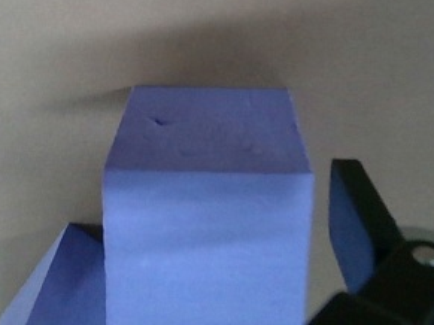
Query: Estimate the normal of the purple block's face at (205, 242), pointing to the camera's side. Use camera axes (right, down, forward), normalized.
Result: (0.01, 0.49, -0.87)
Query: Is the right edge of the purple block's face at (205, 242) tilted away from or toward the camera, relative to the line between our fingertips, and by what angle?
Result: Toward the camera by 1 degree.
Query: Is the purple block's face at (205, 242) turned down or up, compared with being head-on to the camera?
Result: Down.
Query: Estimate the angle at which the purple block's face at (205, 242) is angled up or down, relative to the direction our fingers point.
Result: Down by 6 degrees.
